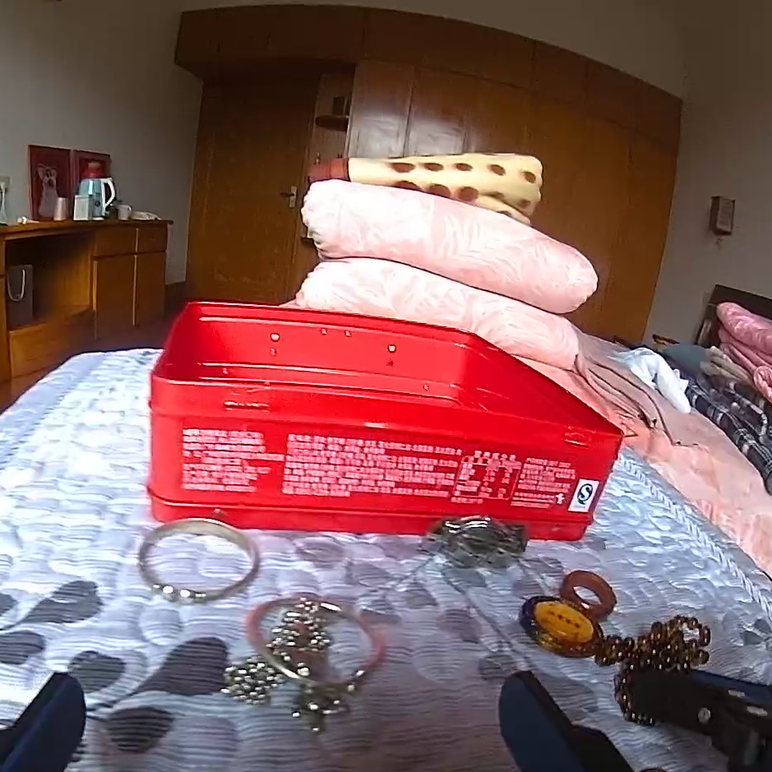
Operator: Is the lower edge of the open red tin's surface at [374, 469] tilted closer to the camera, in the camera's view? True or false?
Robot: False
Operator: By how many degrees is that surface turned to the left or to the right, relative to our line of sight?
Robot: 16° to the right
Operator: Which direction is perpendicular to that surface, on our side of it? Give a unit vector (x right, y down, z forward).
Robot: (0.27, 0.31, -0.91)
